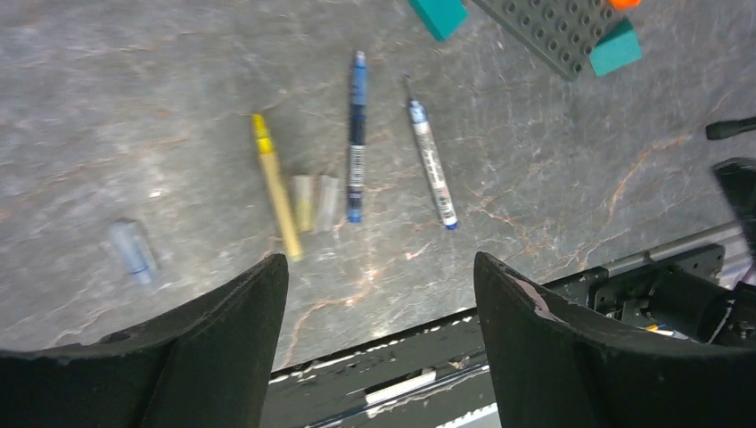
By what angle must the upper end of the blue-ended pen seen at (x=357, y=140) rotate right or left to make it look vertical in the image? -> Turn it 2° left.
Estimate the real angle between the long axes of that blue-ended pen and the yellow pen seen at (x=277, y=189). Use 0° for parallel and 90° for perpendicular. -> 13°.
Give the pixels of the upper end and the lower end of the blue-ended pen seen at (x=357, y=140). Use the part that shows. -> (x=360, y=51) and (x=354, y=222)
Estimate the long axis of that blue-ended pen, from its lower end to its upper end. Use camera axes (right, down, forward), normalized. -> [0.04, -0.96, -0.26]
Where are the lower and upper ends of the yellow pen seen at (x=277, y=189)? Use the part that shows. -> (x=297, y=260) and (x=256, y=113)
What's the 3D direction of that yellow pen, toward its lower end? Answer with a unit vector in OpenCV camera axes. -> [0.18, 0.93, 0.31]
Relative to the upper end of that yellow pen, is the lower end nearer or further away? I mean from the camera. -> Further away.
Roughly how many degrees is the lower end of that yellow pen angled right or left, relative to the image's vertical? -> 15° right.
